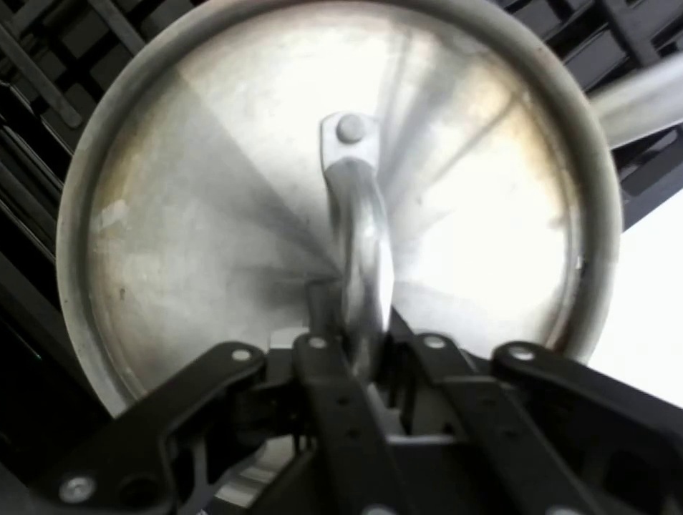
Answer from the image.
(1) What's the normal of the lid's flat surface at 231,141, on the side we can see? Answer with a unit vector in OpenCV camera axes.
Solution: [0.06, 0.06, -1.00]
